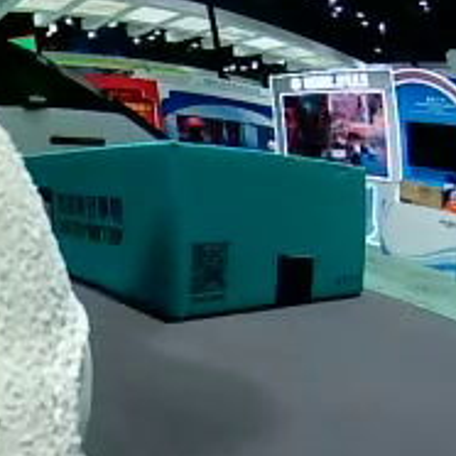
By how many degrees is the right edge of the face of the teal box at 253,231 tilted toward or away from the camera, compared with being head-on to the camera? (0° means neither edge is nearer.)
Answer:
47 degrees away.
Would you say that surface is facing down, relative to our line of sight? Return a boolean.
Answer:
True
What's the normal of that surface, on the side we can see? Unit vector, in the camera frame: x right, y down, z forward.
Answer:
[0.69, 0.09, -0.72]
